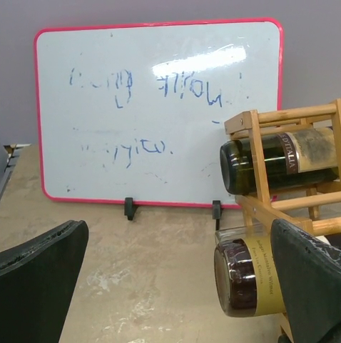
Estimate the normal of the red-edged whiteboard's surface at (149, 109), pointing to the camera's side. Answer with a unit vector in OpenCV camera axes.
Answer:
x=-0.22, y=0.13, z=-0.97
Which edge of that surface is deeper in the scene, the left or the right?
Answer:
Left
